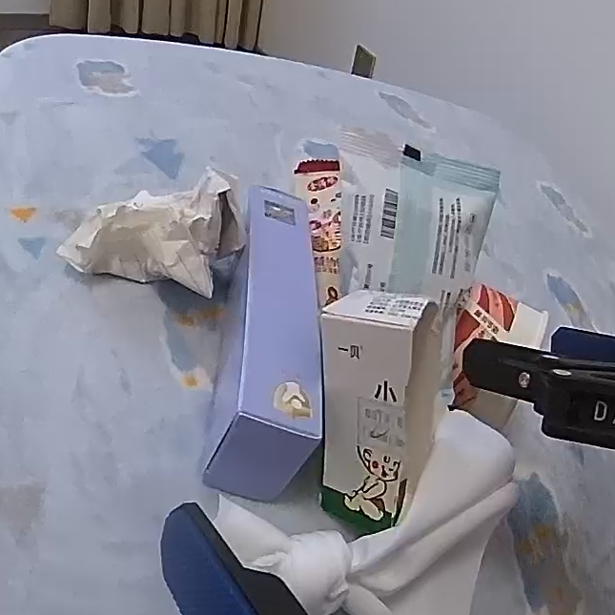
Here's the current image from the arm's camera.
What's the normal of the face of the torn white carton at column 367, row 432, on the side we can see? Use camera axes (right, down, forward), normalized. x=-0.49, y=0.33, z=-0.81
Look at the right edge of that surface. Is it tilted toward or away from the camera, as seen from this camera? Toward.
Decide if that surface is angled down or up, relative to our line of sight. Down.
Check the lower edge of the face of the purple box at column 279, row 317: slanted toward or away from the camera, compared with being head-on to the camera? Toward.
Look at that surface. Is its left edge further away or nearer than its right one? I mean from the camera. Nearer.
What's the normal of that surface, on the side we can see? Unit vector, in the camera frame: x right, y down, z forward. x=0.36, y=-0.72, z=-0.59
